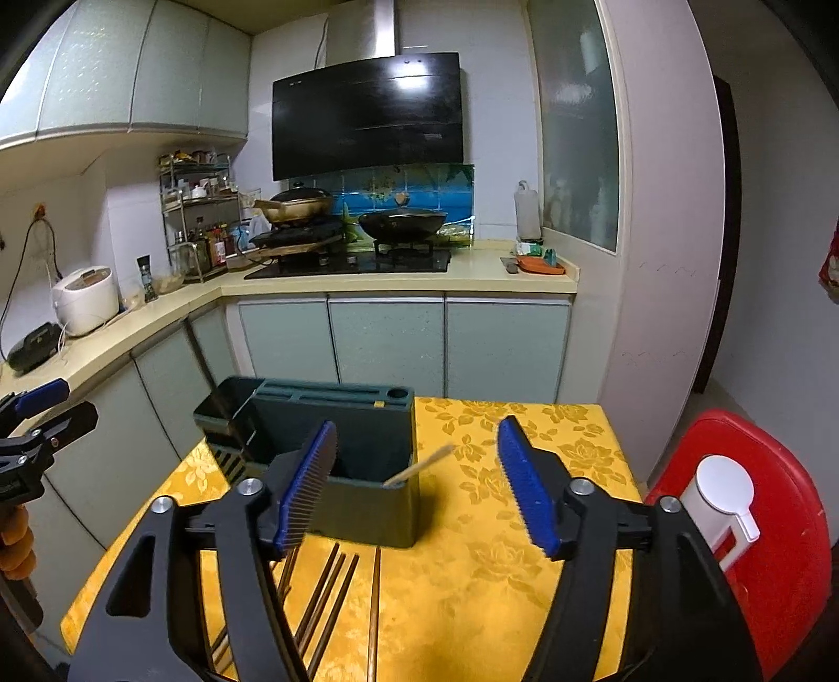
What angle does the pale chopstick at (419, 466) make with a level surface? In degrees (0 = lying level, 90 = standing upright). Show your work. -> Ends: left (383, 486); right (454, 446)
Axis, right to left (right, down, forward): [-0.55, 0.59, 0.59]
Up: [-0.03, -0.91, -0.42]
Result: 50 degrees
